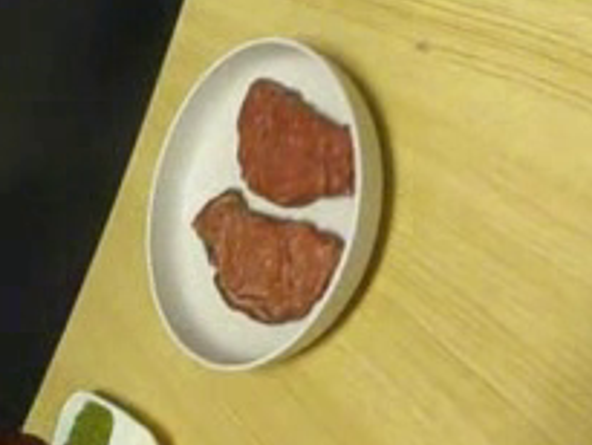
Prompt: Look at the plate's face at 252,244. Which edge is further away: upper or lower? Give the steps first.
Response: Normal (right, down, forward): [-0.76, -0.12, -0.64]
Result: upper

